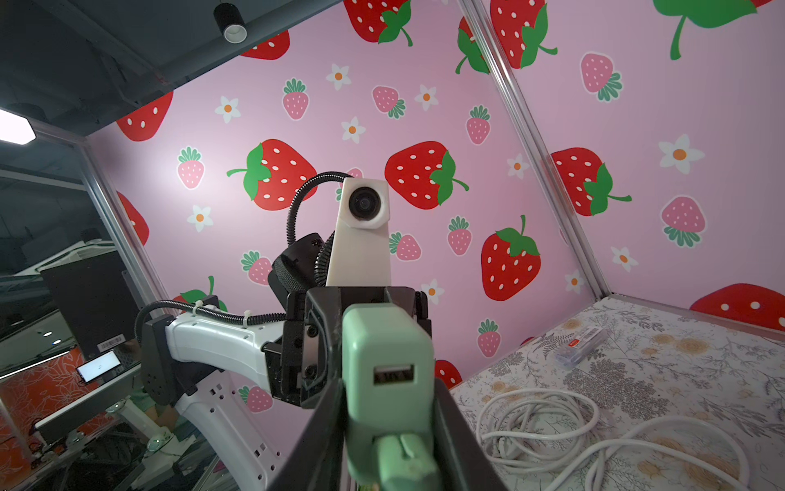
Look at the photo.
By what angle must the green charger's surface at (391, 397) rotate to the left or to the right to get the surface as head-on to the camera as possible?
Turn it 8 degrees left
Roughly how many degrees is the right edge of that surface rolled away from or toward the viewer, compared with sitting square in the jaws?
6 degrees away
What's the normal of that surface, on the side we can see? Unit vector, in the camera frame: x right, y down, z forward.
[0.12, 0.03, -0.99]
